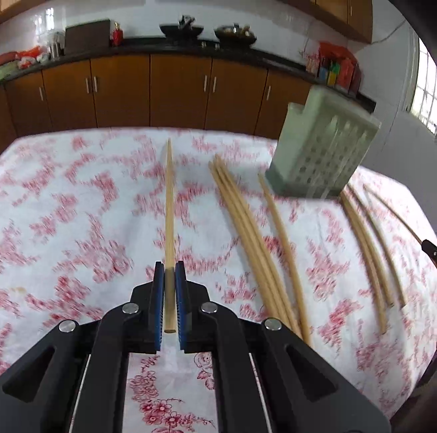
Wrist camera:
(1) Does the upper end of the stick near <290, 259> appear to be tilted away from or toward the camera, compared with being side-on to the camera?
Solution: away from the camera
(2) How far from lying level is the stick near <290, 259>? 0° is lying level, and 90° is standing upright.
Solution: 0°
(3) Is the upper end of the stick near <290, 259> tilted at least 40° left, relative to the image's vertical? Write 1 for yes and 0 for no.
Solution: 0
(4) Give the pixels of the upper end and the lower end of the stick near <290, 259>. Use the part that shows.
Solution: <258, 173> and <307, 347>
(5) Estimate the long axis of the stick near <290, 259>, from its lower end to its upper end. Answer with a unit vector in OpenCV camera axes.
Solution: [-0.11, -0.75, 0.65]
